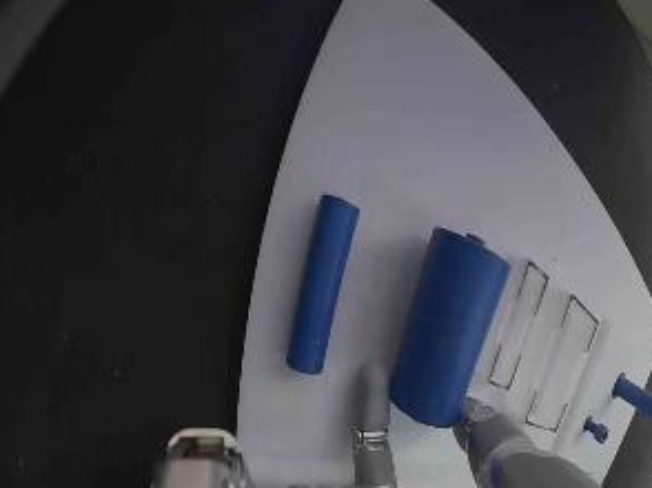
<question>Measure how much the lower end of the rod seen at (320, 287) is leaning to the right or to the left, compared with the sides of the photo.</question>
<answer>left by 12°</answer>
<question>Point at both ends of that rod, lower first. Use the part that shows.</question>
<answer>(303, 374) and (342, 199)</answer>
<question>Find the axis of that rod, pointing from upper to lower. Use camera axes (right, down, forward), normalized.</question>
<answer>(-0.28, 0.96, -0.04)</answer>
